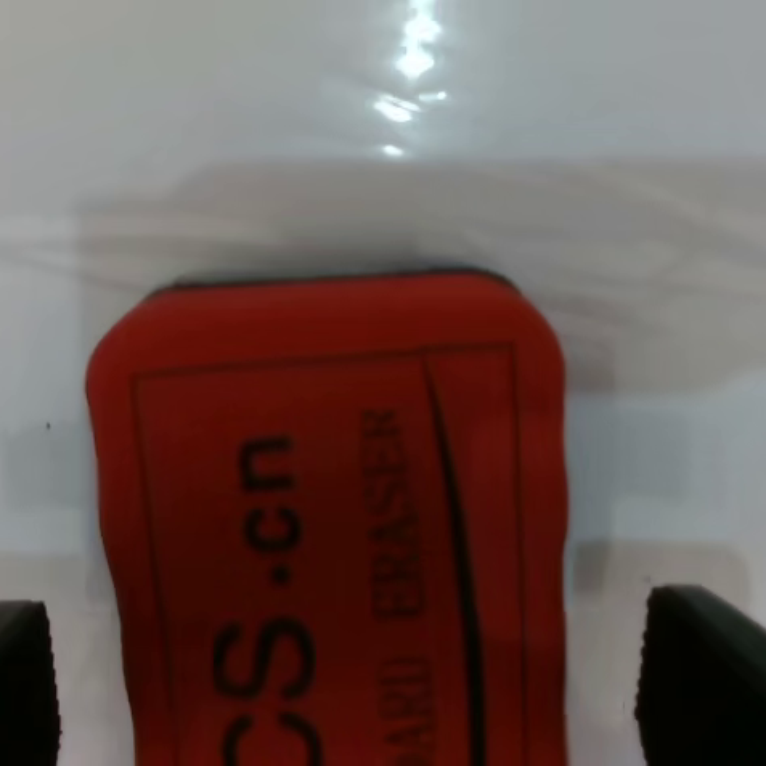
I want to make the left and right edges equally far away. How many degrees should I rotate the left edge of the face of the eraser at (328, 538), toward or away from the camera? Turn it away from the camera by 1 degree.
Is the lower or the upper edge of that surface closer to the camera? The upper edge.
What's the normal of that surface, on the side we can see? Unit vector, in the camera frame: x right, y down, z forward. [0.08, 0.17, -0.98]
